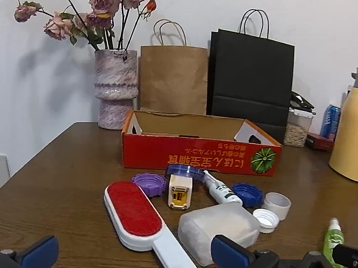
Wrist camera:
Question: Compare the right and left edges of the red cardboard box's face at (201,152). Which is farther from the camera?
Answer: Right.

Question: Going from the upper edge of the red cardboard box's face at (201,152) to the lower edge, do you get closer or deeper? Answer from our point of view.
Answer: Deeper.

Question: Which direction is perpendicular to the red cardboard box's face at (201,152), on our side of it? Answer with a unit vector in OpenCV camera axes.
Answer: (0.10, 0.35, -0.93)

